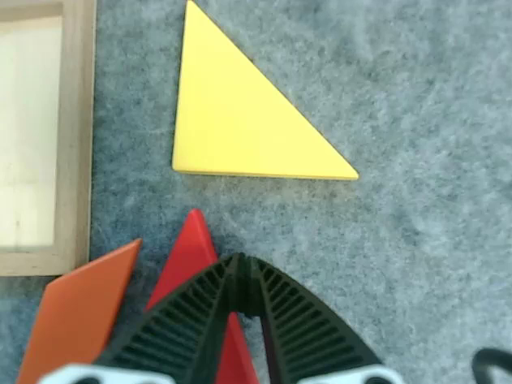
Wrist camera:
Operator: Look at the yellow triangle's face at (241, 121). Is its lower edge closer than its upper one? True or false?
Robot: true
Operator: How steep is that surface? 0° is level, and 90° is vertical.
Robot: 1°
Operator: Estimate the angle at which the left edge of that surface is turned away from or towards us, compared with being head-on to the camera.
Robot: away from us by 12°
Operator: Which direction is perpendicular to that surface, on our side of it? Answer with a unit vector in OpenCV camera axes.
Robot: (-0.16, -0.16, -0.97)
